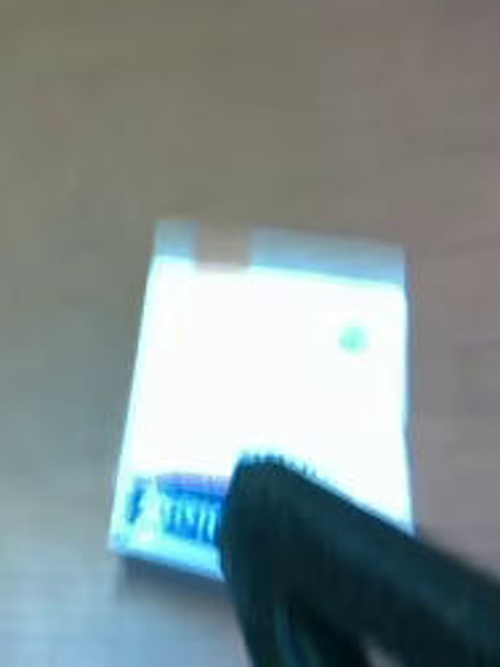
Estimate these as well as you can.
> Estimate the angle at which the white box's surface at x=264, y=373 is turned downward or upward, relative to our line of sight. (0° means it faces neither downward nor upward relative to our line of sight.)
Upward by 28 degrees
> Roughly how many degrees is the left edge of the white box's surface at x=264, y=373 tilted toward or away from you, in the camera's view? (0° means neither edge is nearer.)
Toward me by 8 degrees
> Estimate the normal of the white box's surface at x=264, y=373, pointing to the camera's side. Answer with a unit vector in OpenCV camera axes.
(0.11, -0.50, -0.86)
